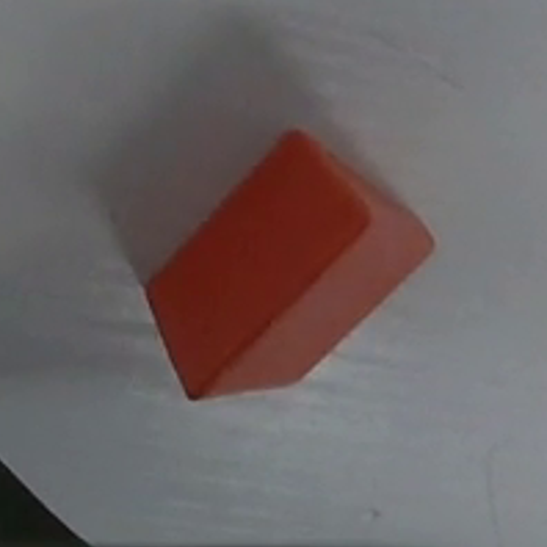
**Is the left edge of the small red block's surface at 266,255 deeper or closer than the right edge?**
Deeper.

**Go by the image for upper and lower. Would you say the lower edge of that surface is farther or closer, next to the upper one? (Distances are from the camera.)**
Closer.

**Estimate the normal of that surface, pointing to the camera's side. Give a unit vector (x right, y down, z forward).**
[-0.66, -0.50, -0.56]

